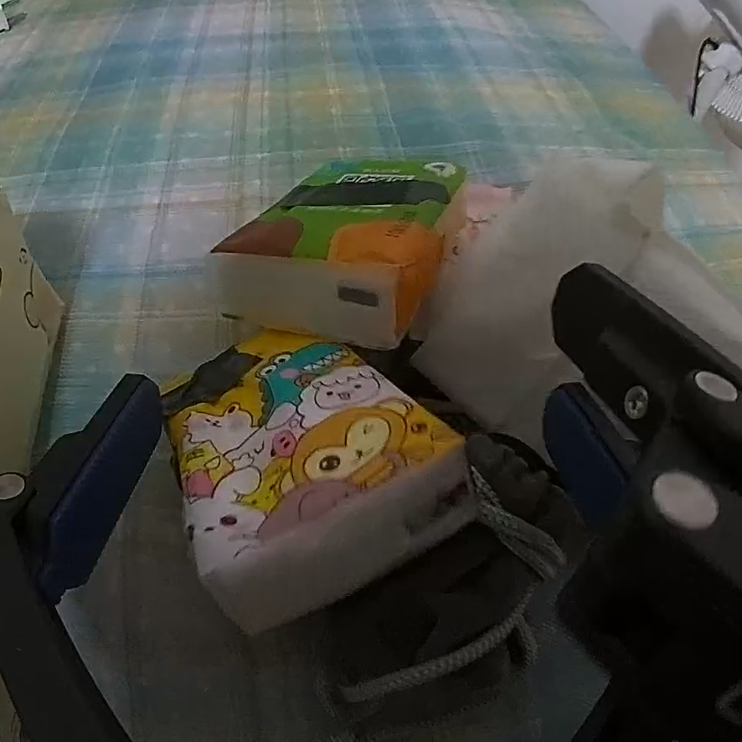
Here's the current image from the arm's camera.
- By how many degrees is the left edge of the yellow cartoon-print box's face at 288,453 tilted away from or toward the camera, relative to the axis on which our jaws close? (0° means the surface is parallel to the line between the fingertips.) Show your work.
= Normal (right, down, forward): x=-0.32, y=-0.72, z=-0.61
Line between the fingertips: x=1.00, y=0.00, z=0.05
Result: 20° away
